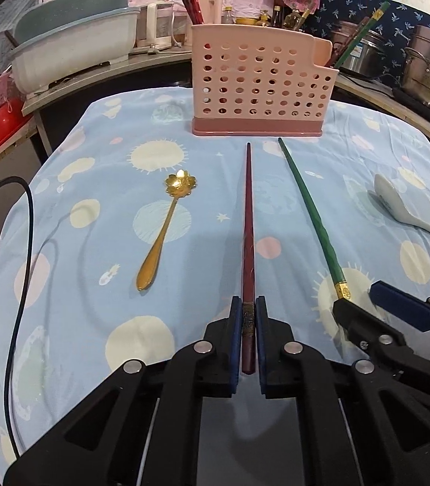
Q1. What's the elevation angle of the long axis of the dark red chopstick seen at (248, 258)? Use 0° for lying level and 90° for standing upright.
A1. 7°

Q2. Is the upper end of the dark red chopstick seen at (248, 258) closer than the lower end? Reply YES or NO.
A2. NO

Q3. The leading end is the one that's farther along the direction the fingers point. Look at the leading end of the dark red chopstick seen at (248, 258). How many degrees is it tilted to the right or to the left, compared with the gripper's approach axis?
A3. 0°

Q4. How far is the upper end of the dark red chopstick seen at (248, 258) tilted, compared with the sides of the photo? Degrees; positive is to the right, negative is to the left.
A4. 0

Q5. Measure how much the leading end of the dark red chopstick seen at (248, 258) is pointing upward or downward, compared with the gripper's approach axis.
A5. up by 32°

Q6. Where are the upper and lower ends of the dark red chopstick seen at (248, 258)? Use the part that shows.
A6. (248, 142) and (248, 374)

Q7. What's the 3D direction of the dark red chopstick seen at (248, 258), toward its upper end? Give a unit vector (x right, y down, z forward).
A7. x=0.10, y=-0.73, z=0.67

